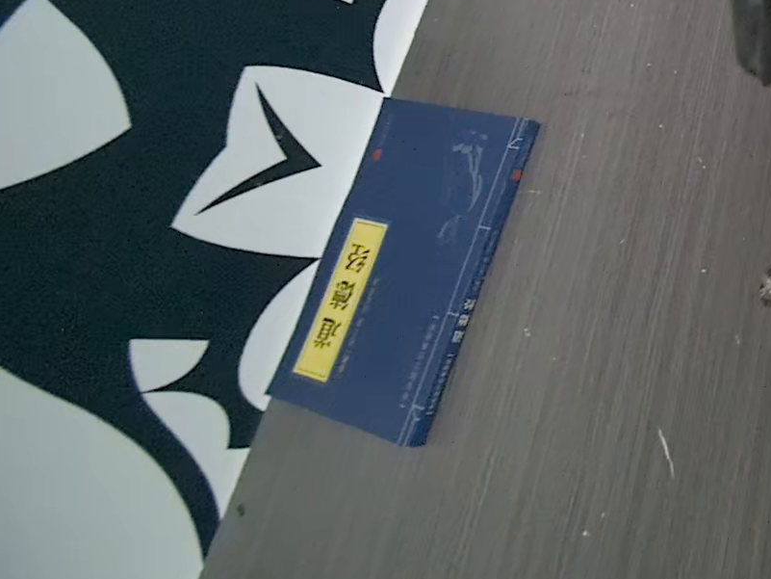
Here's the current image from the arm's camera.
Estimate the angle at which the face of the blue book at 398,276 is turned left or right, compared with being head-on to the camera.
54° left.
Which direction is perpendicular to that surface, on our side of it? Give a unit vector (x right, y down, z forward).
(-0.81, -0.14, -0.57)
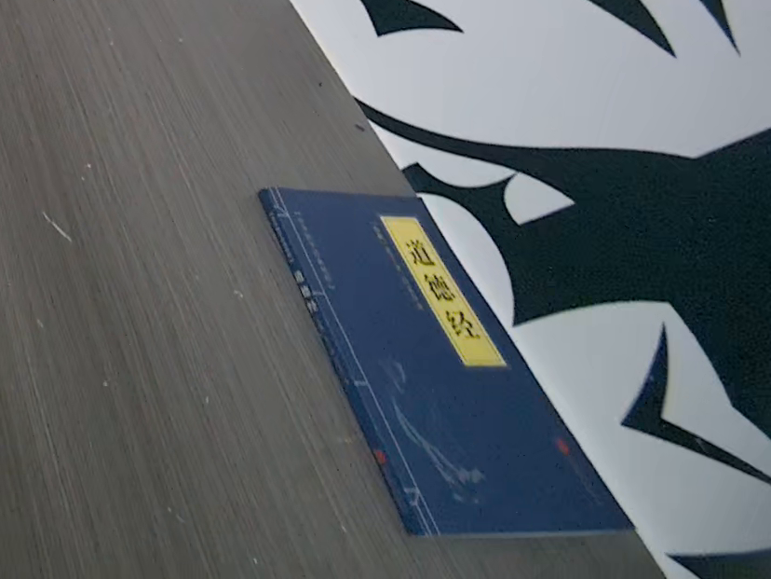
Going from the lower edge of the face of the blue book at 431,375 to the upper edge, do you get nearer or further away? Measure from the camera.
Further away.
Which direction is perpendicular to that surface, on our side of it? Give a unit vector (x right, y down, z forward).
(0.68, -0.42, -0.61)
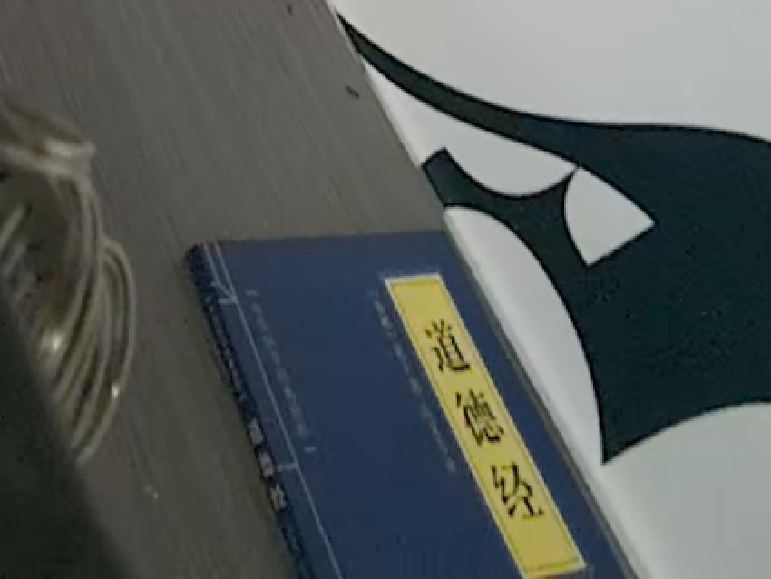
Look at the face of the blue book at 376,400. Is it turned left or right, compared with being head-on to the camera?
Right.
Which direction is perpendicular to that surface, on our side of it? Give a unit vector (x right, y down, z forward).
(0.61, -0.45, -0.66)
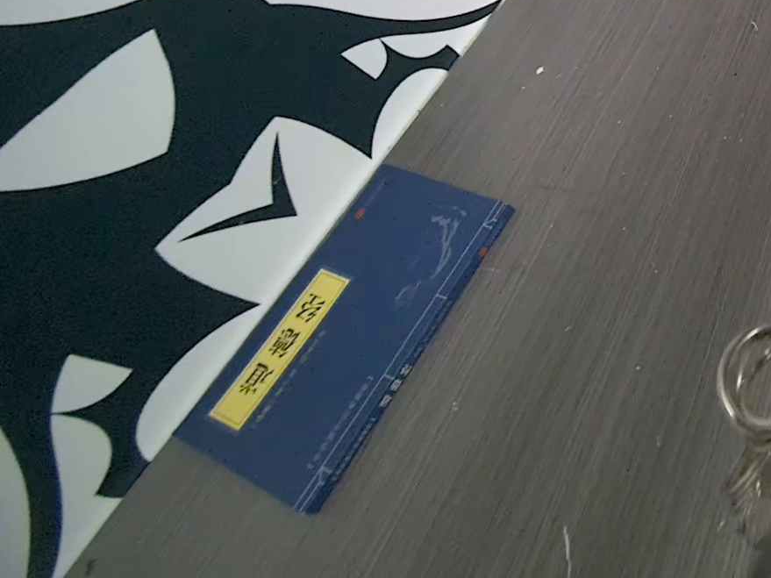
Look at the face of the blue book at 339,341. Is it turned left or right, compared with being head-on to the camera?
Left.
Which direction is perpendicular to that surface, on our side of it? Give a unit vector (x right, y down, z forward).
(-0.65, -0.38, -0.65)
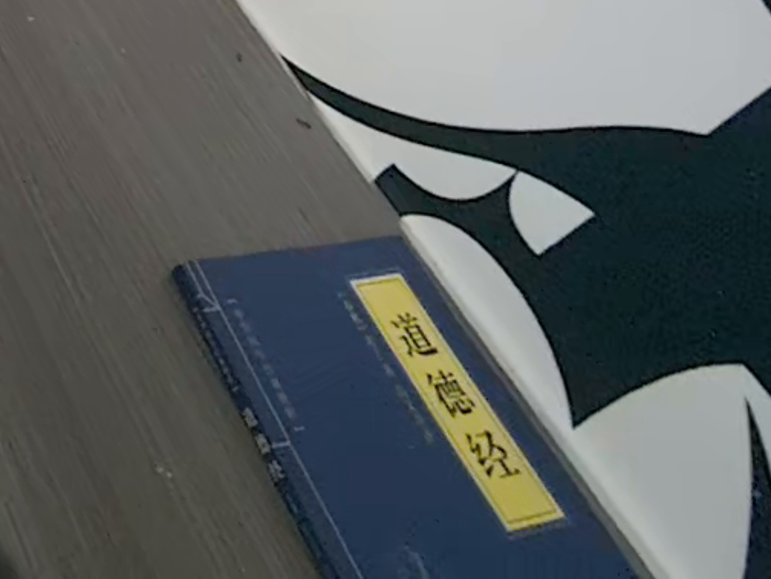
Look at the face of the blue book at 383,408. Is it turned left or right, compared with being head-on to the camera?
Right.
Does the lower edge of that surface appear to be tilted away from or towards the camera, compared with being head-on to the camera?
Towards.
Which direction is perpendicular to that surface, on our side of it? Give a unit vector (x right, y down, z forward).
(0.56, -0.51, -0.65)
